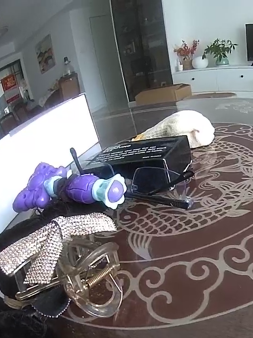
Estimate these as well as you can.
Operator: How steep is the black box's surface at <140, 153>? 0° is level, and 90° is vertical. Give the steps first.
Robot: Normal (right, down, forward): (-0.34, -0.86, -0.39)
Up: (-0.33, -0.87, -0.37)
Result: 1 degree
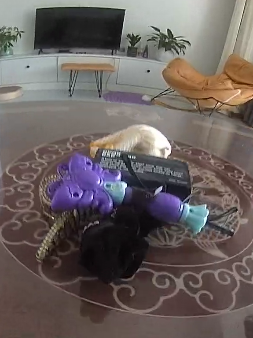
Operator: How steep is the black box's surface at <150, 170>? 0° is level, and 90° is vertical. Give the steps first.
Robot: Normal (right, down, forward): (0.13, -0.86, -0.49)
Up: (0.13, -0.86, -0.48)
Result: 1 degree
